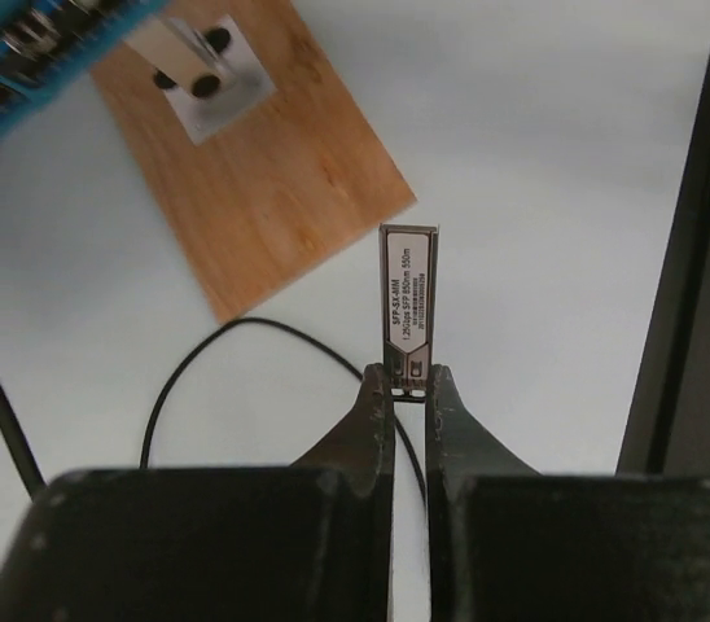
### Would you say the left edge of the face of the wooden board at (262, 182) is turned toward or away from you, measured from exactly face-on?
Away from me.

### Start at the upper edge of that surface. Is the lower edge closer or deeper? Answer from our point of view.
Closer.

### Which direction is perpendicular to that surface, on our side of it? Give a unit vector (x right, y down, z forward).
x=-0.25, y=-0.11, z=-0.96

